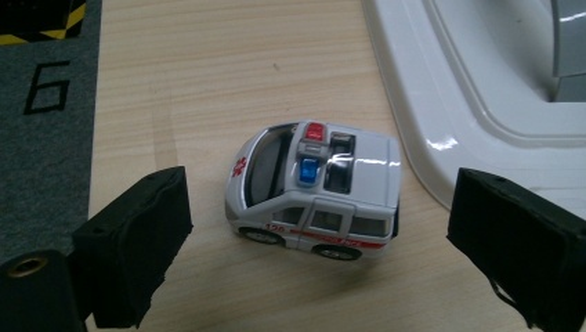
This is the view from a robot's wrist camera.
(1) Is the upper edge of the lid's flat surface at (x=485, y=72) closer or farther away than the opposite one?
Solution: Farther away.
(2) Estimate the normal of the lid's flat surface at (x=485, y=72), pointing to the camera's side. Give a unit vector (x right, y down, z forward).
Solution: (0.06, -0.47, -0.88)
